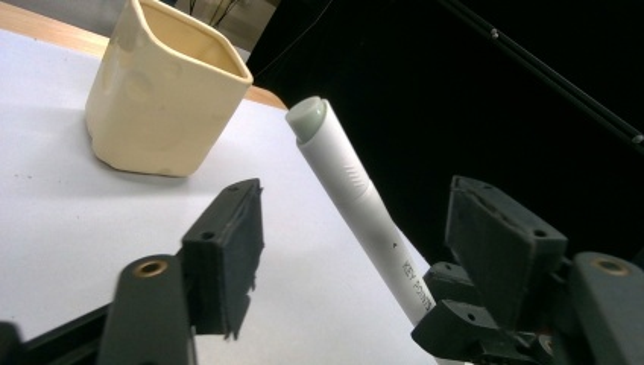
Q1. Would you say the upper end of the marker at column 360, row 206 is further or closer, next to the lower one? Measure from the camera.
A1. closer

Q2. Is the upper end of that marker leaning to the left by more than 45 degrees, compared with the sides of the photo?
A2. no

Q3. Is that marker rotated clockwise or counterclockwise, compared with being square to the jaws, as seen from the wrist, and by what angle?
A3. 29 degrees counterclockwise

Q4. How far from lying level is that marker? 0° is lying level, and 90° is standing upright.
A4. 24 degrees

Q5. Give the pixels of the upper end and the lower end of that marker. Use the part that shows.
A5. column 298, row 102 and column 427, row 318

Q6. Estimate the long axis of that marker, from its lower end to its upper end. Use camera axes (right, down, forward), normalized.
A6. [-0.48, -0.74, -0.48]

